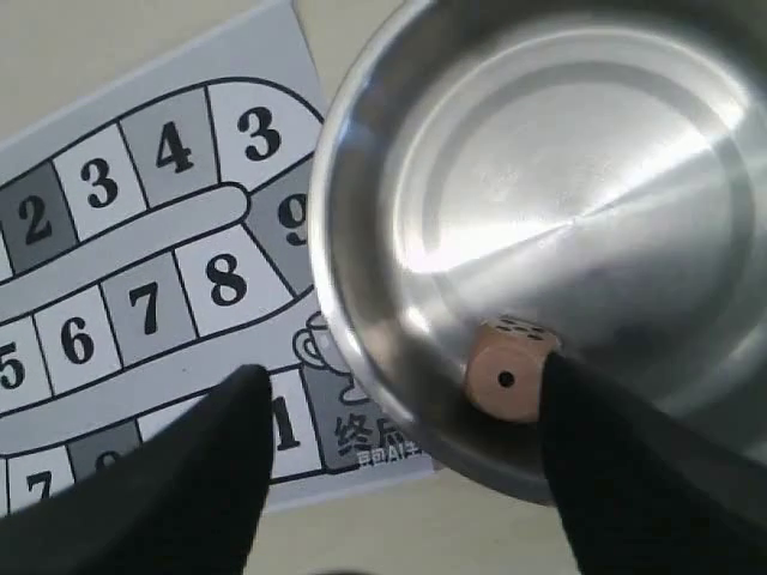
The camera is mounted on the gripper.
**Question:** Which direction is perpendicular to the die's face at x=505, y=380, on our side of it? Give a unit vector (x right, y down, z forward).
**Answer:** (-0.32, 0.12, -0.94)

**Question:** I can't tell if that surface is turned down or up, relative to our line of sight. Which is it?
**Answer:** down

